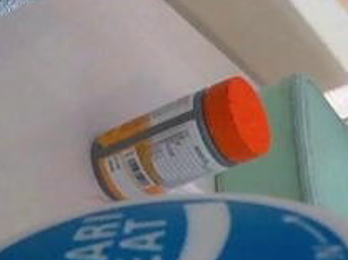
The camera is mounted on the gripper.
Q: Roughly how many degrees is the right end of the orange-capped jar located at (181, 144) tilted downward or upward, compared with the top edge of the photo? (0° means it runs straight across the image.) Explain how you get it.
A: Ends: right (265, 110); left (97, 178)
Result: upward by 22°
